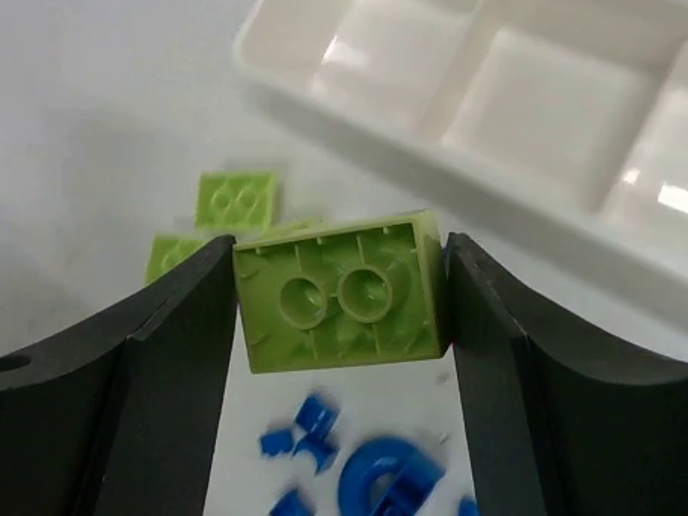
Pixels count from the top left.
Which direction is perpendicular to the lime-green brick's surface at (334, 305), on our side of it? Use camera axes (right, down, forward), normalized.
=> x=-0.37, y=0.11, z=-0.92
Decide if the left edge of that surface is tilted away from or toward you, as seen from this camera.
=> away
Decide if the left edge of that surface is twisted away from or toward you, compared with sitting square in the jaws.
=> away
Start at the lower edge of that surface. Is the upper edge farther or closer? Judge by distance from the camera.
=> closer
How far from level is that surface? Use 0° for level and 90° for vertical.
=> 13°
